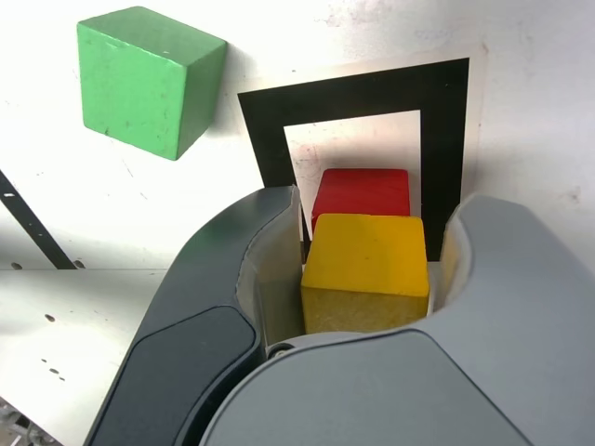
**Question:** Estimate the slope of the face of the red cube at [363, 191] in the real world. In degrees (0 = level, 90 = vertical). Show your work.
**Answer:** Normal (right, down, forward): (-0.12, -0.79, -0.61)
Up: (-0.19, 0.61, -0.77)
Result: 89 deg

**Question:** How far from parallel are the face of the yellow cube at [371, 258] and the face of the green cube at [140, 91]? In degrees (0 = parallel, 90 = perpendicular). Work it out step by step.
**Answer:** Normal (right, down, forward): (-0.13, -0.75, -0.65)
Other normal: (-0.17, 0.59, -0.79)
Result: 85 deg

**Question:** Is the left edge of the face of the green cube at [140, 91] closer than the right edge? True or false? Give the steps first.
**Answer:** Normal (right, down, forward): (-0.17, 0.59, -0.79)
Result: false

